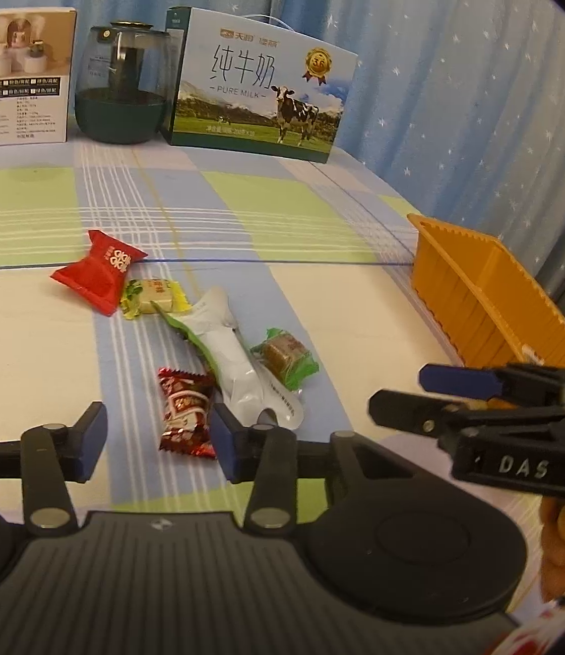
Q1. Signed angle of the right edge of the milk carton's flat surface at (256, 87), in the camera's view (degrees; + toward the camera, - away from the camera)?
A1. -26

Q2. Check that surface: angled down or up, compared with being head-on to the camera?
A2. Down

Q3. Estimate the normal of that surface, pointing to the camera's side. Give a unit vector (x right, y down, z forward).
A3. [0.43, 0.69, -0.58]

